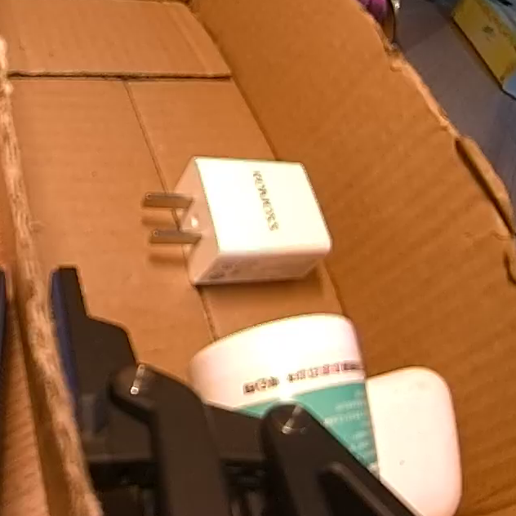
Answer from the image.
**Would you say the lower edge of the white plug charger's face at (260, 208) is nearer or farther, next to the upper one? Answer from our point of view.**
nearer

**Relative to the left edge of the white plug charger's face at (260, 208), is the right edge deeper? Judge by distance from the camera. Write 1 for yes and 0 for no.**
1

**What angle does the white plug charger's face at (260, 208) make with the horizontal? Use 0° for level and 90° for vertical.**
6°

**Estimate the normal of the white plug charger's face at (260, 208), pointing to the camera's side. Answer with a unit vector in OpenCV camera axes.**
x=0.48, y=-0.44, z=-0.76

